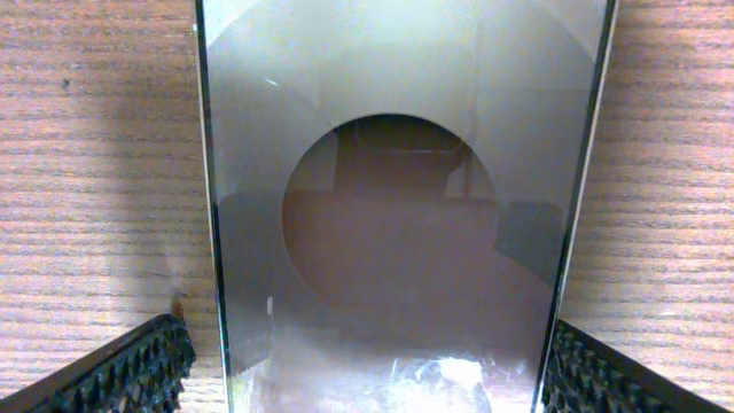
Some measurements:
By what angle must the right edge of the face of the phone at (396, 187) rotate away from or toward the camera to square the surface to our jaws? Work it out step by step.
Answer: Normal (right, down, forward): [-0.02, 0.29, -0.96]
Line between the fingertips: [1.00, 0.01, -0.01]
Result: turn it 1° away from the camera
